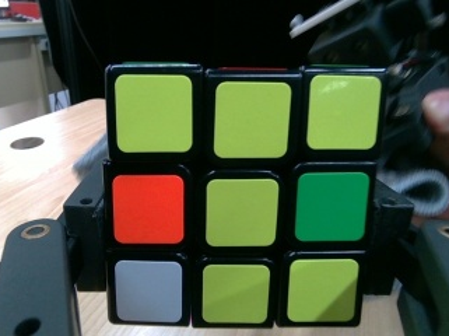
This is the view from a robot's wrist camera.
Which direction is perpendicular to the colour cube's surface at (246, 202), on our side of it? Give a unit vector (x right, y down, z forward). [0.08, 0.19, -0.98]
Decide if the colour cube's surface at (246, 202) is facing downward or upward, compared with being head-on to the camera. Down
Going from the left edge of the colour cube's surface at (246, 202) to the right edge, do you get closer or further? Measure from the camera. Further
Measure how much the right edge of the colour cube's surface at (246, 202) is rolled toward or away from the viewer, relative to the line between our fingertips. Toward by 2°
